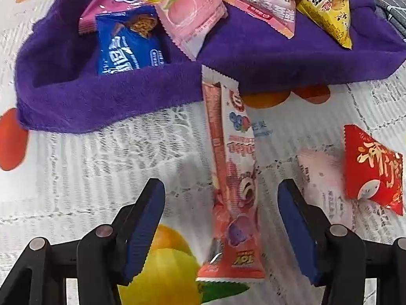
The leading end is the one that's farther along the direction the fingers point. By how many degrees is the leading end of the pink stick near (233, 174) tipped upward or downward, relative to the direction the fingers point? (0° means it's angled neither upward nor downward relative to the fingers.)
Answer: 62° up.
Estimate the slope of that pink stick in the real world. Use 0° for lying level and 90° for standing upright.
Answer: 14°.
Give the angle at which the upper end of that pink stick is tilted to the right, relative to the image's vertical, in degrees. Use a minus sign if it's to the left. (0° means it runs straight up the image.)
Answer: -4
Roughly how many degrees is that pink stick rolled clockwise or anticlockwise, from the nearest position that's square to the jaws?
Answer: 5° anticlockwise.
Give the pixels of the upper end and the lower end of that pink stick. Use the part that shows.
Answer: (224, 64) and (240, 282)
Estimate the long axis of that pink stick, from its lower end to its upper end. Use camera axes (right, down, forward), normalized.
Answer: (-0.06, -0.99, 0.10)
